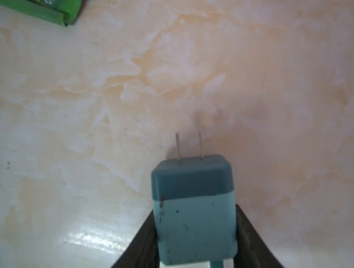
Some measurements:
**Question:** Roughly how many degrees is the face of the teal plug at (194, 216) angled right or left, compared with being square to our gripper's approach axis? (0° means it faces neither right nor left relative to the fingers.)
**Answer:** right by 1°

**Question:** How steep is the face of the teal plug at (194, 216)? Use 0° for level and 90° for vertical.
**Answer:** 2°

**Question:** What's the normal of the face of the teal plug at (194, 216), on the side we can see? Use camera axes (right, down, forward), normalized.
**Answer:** x=-0.11, y=0.06, z=-0.99

